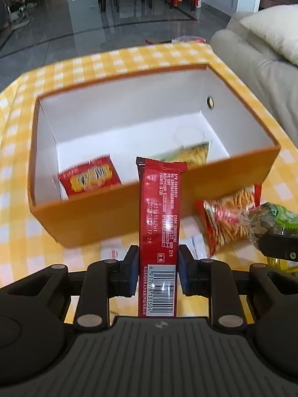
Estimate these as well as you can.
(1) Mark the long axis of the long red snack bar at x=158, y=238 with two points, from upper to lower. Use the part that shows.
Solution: x=161, y=158 and x=155, y=317
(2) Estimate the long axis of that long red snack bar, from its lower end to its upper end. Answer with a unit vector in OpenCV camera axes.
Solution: (0.04, -0.99, 0.13)
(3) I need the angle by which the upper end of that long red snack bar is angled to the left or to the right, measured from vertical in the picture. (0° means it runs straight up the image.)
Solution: 2° right
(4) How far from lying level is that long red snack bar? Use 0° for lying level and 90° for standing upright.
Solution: 23°
